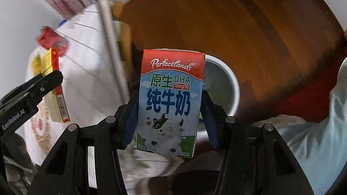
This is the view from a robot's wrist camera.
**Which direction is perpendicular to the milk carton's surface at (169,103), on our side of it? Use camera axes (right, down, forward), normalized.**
(-0.12, 0.08, -0.99)

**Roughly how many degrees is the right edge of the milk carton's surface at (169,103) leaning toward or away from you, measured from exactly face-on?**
toward by 9°

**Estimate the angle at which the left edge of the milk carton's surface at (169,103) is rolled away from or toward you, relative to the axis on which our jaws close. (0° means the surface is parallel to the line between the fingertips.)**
away by 8°

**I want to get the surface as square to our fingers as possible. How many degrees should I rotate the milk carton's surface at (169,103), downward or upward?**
turn it down by 26°

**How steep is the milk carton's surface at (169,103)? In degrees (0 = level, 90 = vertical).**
13°

